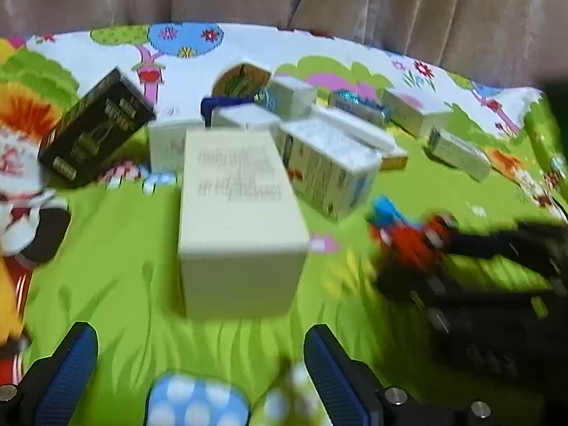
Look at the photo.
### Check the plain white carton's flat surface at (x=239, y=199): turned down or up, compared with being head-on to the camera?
Up

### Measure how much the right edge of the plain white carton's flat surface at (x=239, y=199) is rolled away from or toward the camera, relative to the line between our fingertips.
2° toward

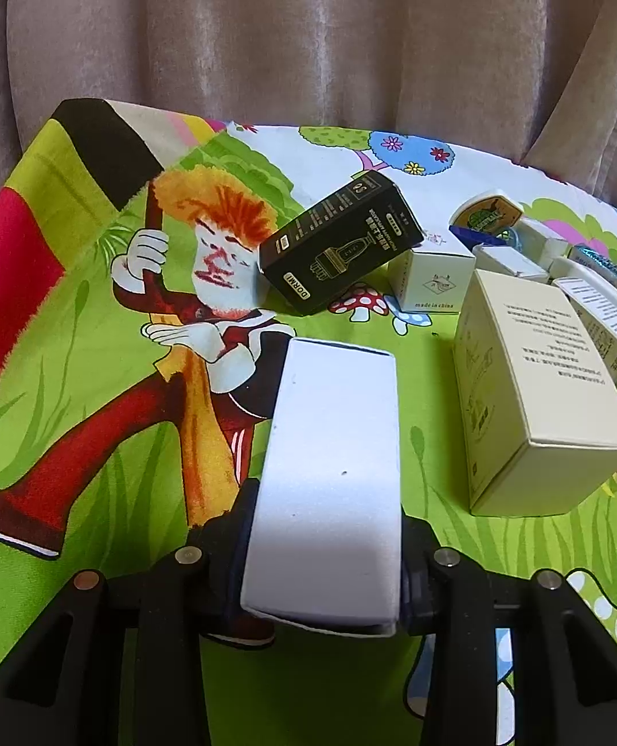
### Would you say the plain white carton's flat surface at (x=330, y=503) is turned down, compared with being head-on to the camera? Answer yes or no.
No

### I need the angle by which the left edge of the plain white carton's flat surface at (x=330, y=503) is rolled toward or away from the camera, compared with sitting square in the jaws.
2° toward

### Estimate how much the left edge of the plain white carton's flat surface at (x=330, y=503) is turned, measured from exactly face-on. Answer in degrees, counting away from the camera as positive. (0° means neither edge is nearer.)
-5

